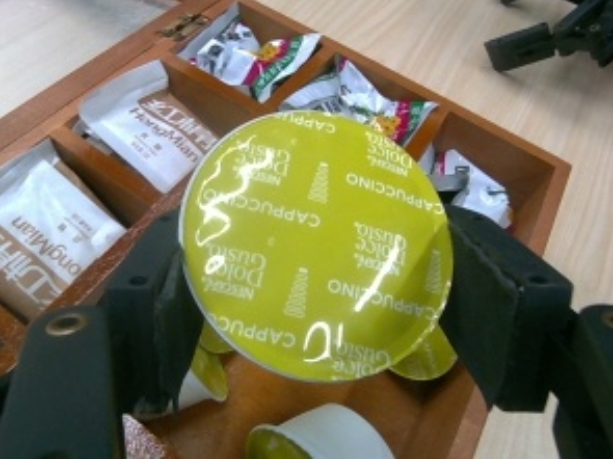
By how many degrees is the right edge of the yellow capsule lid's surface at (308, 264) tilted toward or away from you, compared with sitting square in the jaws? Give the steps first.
Normal (right, down, forward): x=0.18, y=-0.23, z=-0.96
Line between the fingertips: x=1.00, y=0.00, z=0.07
Result: 6° away from me

